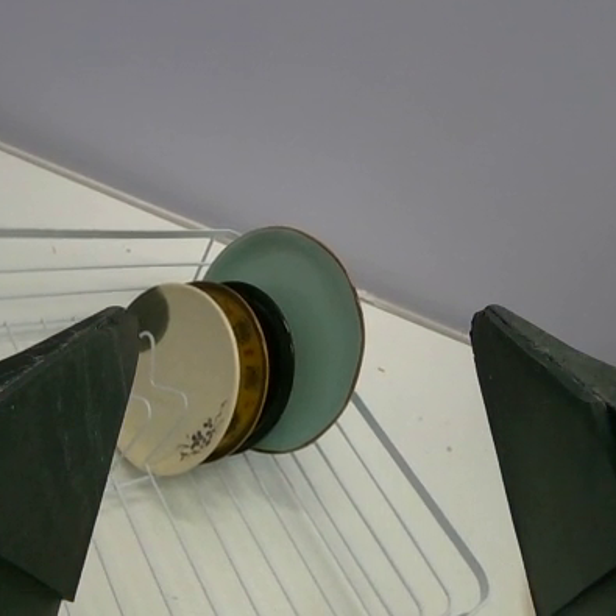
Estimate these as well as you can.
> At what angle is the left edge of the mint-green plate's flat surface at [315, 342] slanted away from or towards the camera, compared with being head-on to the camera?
31 degrees away from the camera
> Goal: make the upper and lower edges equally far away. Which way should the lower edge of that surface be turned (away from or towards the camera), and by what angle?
turn it 1 degree away from the camera
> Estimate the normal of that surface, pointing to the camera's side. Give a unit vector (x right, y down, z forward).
[-0.53, -0.06, -0.85]
